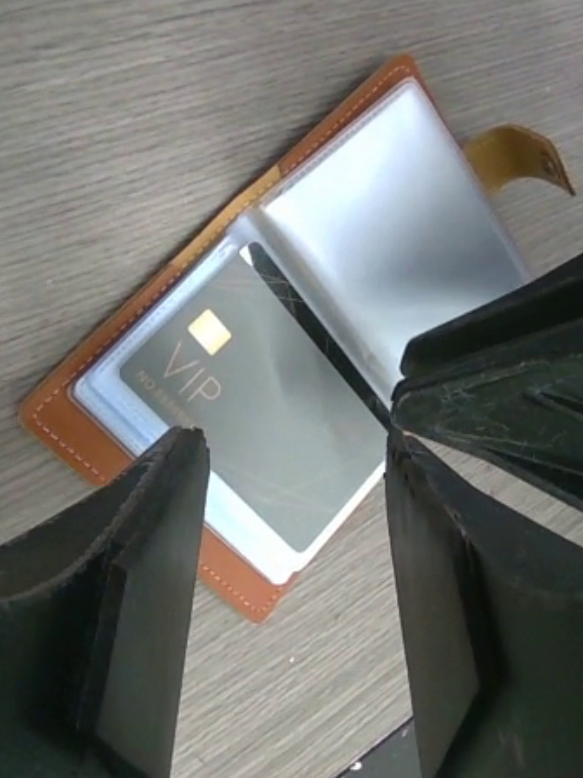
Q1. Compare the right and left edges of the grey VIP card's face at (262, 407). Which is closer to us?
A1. left

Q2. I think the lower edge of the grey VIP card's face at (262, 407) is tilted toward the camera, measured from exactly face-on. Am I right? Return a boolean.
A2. false

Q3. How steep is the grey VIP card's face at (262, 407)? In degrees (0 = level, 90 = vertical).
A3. 2°

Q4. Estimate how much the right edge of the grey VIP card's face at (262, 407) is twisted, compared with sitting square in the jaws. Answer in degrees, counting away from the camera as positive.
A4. 29

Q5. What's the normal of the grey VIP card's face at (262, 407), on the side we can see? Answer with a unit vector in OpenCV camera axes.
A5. x=0.47, y=0.18, z=-0.86

